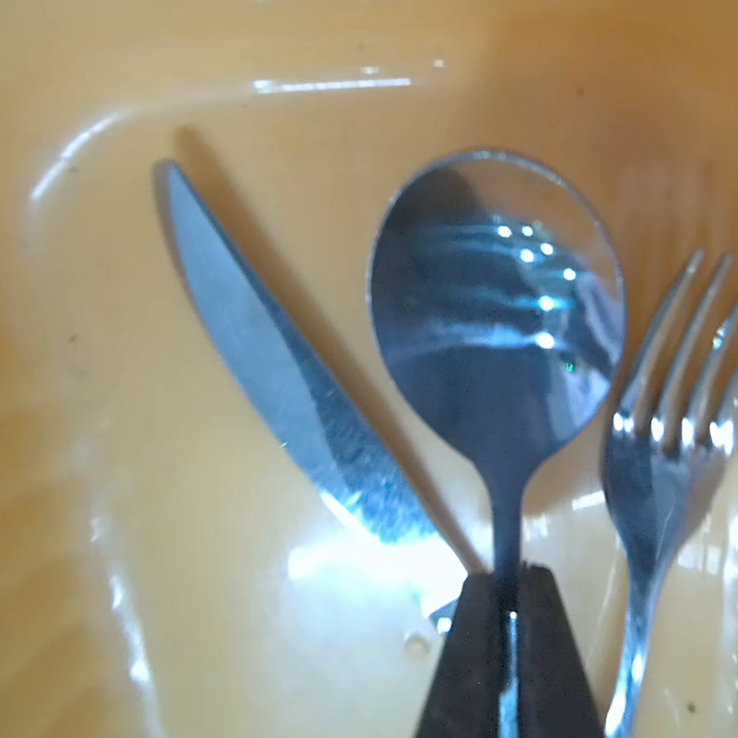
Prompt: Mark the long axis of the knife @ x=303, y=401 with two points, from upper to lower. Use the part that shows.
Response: x=146, y=171 and x=453, y=622

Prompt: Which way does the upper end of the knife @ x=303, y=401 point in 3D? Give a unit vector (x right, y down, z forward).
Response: [-0.55, -0.81, -0.20]

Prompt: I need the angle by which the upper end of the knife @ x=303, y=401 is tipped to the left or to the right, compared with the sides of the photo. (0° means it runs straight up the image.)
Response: 34° to the left

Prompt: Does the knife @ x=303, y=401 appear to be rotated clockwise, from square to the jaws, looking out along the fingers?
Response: no

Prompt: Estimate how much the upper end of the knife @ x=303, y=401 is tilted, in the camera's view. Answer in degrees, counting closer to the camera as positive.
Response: 13

